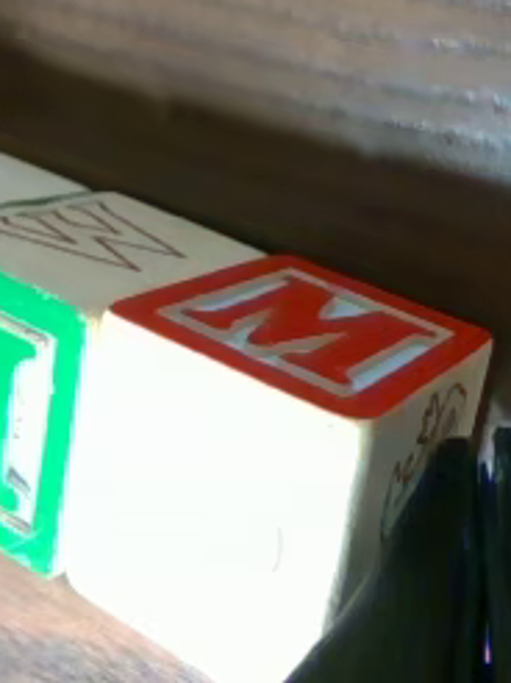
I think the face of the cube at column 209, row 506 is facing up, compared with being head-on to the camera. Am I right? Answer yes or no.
no
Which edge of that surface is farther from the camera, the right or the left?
the left edge
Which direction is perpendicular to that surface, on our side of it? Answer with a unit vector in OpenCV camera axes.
(-0.56, 0.24, -0.80)
